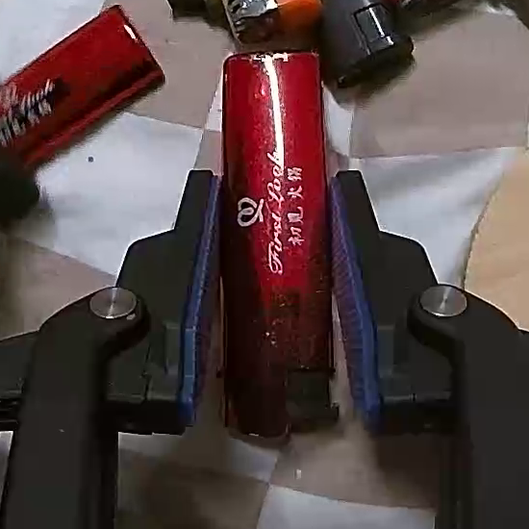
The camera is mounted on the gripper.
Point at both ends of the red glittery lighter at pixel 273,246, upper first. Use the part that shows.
272,52 and 274,437

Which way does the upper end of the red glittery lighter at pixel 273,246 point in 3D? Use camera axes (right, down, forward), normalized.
x=0.00, y=-1.00, z=0.02

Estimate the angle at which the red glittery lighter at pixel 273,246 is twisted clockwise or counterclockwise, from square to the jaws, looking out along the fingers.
Counterclockwise by 1°

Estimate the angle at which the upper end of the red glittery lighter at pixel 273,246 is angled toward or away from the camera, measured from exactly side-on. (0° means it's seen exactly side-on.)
Away by 3°

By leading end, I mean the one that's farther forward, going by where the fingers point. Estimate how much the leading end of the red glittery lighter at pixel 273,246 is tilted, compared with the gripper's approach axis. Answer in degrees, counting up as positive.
52

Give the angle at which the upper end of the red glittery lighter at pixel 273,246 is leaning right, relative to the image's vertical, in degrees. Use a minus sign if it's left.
0

